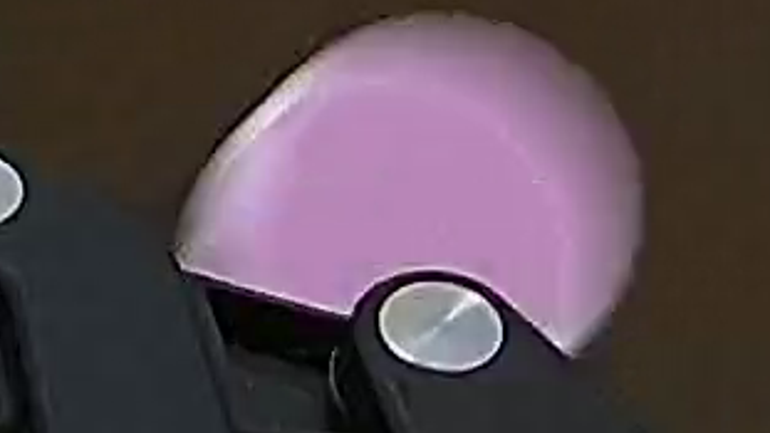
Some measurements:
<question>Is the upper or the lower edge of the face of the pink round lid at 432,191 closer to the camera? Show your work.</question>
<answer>Normal (right, down, forward): (0.23, -0.40, -0.89)
Result: lower</answer>
